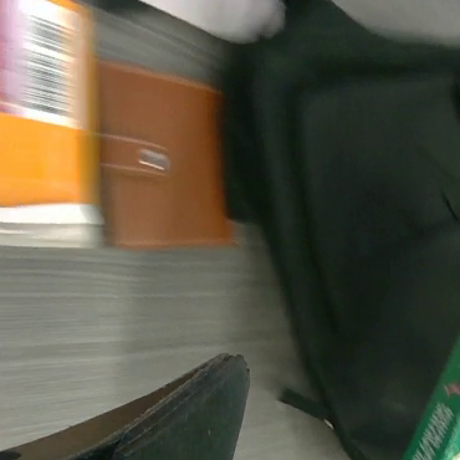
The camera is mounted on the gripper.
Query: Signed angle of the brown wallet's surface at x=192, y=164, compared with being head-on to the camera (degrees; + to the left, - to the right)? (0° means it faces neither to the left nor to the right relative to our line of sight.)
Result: -29
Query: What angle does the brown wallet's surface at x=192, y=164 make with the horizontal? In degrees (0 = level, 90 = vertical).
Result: 2°
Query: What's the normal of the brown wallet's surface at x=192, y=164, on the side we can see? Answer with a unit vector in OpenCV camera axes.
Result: [0.53, -0.06, -0.85]
